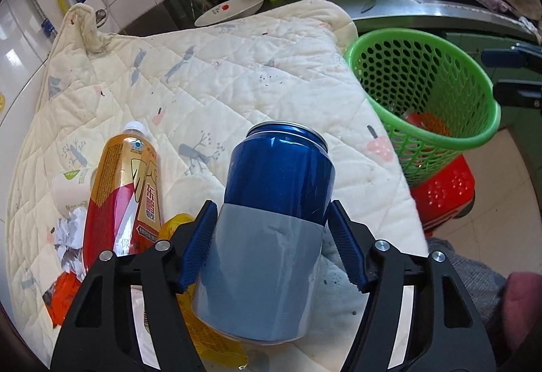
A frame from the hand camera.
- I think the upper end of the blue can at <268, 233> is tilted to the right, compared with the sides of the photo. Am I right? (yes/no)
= yes
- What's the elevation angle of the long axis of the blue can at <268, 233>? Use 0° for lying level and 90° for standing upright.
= 5°
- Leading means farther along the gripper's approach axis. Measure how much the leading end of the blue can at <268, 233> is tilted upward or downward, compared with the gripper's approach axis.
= 50° upward
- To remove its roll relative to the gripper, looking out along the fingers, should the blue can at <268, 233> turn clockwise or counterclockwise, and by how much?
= turn it 17° counterclockwise
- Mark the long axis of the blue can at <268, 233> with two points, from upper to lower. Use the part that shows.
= <293, 122> and <240, 340>
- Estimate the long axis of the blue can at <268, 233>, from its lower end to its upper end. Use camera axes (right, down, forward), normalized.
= (0.23, -0.94, 0.25)
